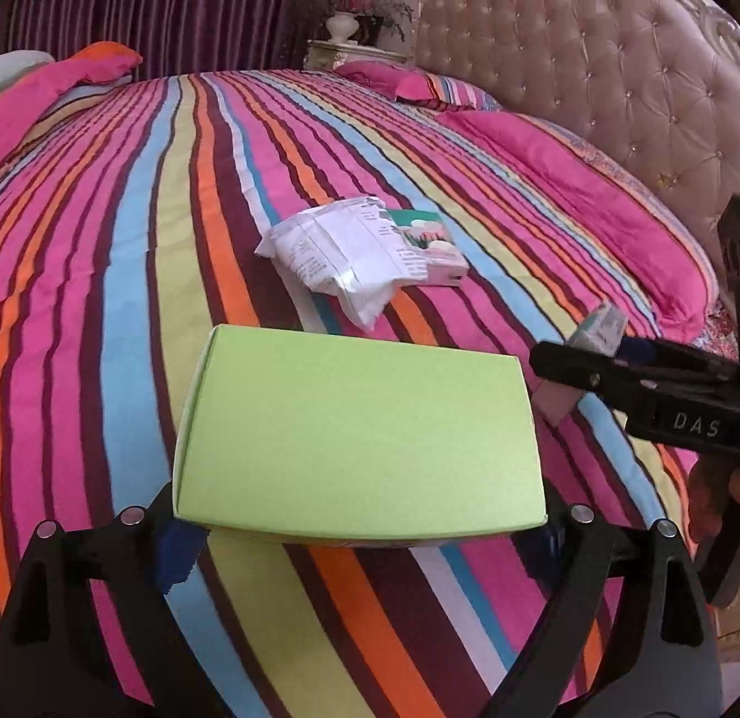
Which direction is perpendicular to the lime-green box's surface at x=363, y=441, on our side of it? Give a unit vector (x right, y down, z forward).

[0.18, -0.50, -0.85]

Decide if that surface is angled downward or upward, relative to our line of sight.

Up.

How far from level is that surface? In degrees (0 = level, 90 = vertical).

7 deg.

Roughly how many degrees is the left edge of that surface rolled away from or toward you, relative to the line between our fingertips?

7 deg toward.

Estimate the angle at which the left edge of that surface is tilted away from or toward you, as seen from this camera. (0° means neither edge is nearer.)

10 deg toward.

